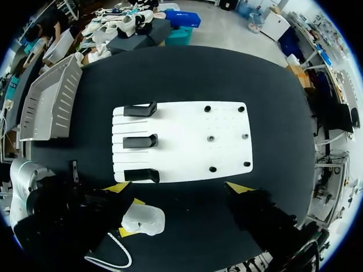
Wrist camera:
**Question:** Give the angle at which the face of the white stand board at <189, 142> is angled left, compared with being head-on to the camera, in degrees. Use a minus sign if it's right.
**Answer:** -7

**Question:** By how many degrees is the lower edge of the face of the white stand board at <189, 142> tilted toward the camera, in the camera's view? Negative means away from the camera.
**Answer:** 4

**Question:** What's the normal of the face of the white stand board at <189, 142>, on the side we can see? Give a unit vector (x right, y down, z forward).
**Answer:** [0.05, -0.12, -0.99]

